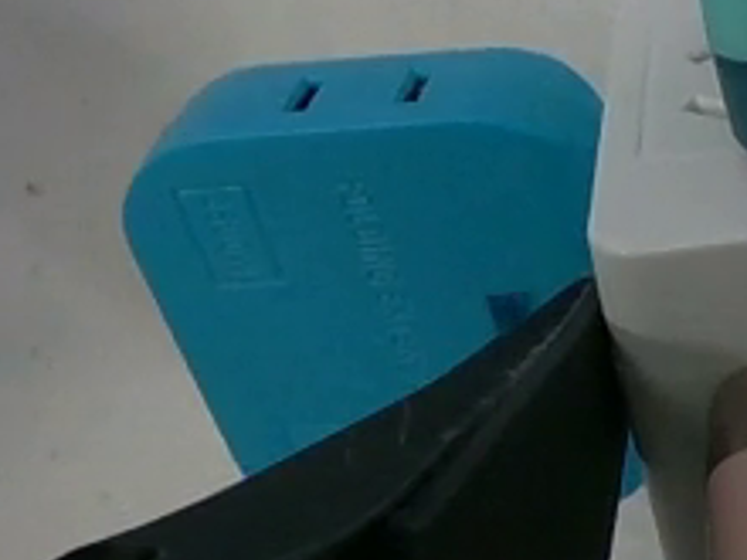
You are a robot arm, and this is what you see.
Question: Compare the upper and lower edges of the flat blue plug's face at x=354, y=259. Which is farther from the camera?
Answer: Lower

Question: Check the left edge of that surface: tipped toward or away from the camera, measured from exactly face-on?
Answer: Away

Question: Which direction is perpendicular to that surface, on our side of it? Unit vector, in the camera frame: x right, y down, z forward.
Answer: x=-0.24, y=0.60, z=-0.76

